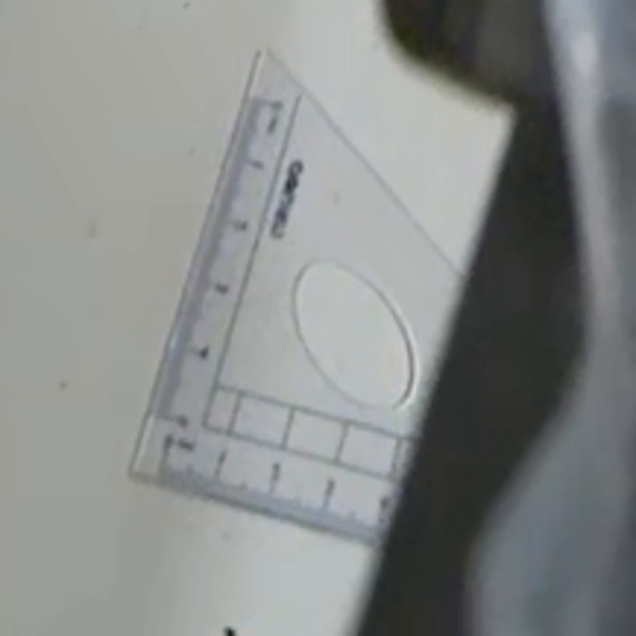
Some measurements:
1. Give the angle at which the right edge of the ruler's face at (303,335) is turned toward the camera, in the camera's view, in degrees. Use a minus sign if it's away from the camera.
7
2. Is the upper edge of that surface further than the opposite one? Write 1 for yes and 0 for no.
1
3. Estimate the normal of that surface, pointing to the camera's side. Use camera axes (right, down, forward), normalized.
(-0.12, -0.18, -0.98)
